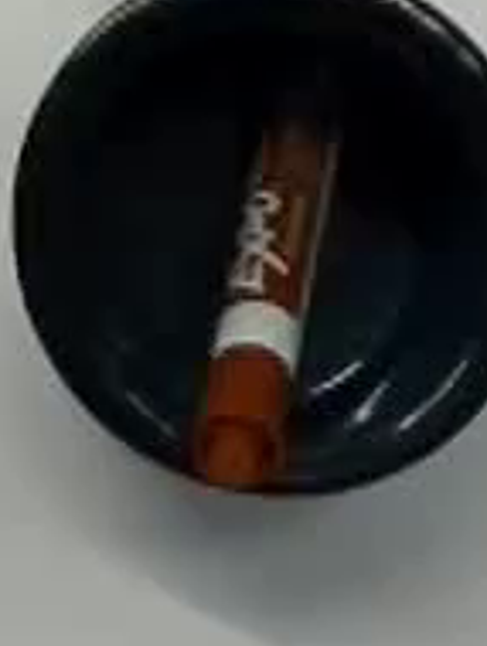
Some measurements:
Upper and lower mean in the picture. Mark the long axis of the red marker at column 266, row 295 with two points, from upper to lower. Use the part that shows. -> column 307, row 96 and column 226, row 488
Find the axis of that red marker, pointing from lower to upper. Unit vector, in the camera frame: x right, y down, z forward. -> [0.14, -0.65, 0.75]
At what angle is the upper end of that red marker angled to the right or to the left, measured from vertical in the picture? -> To the right by 12 deg.
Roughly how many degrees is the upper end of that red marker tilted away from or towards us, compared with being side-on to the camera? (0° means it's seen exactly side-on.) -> Away from us by 49 deg.
